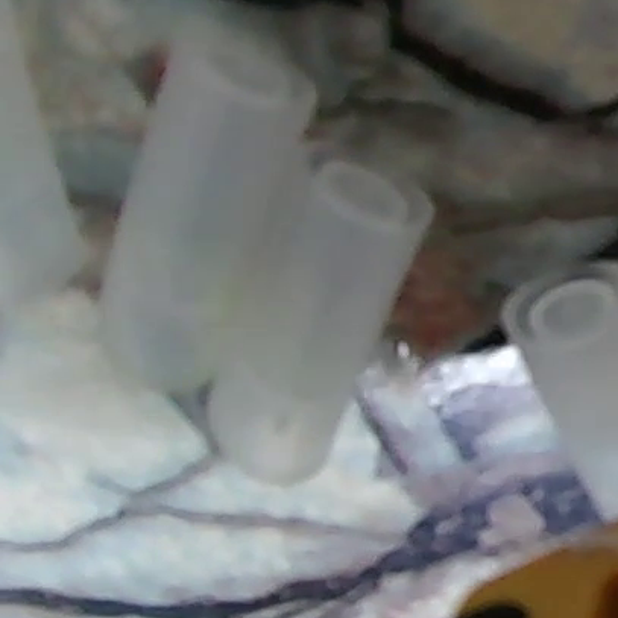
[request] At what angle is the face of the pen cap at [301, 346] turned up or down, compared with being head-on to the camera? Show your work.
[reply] Normal (right, down, forward): [-0.11, 0.53, -0.84]
Result: 34 degrees down
